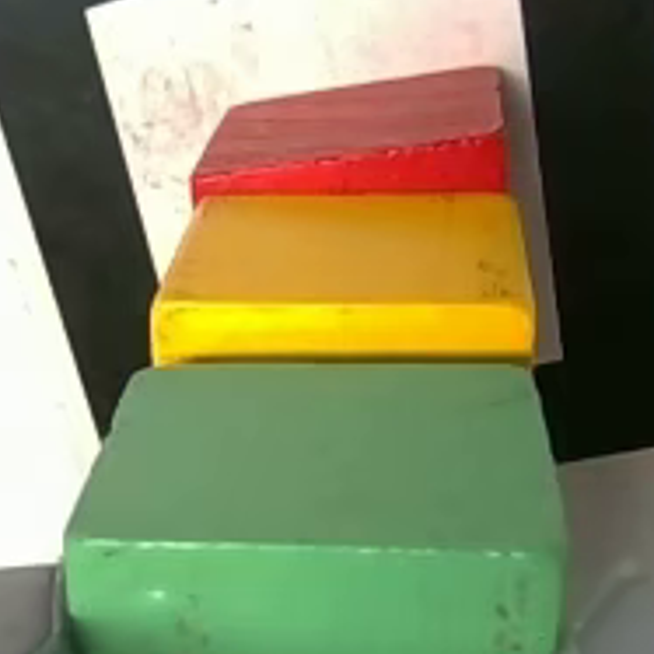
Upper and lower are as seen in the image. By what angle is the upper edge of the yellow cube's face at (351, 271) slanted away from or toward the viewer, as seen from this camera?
71 degrees away
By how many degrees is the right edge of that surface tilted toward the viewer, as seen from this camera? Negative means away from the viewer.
1
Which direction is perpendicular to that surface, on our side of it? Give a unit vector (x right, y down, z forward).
[-0.01, -0.93, -0.36]
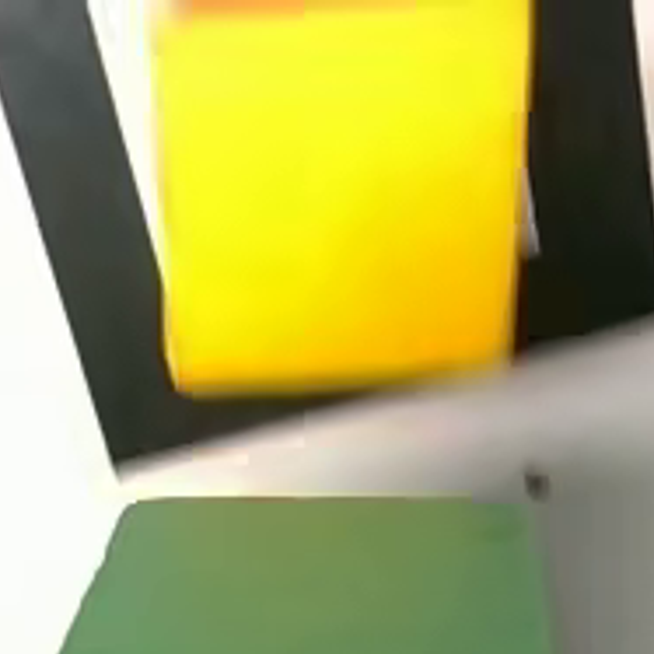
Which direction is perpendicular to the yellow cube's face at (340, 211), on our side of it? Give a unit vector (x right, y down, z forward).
[0.00, 0.20, -0.98]
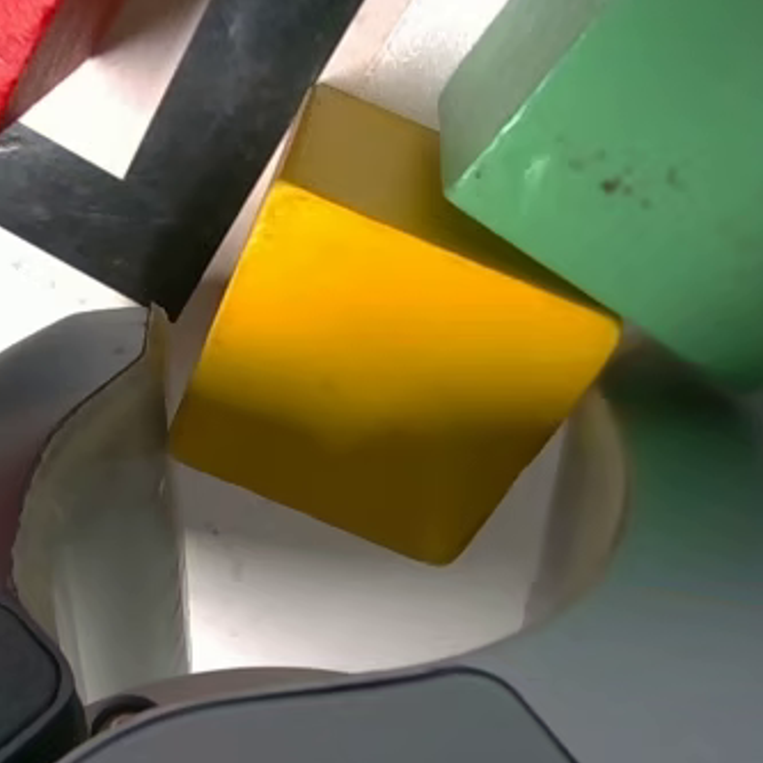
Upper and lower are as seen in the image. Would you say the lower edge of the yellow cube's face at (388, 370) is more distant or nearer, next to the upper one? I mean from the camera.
more distant
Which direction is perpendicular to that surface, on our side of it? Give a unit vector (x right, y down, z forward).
[-0.12, 0.51, -0.85]
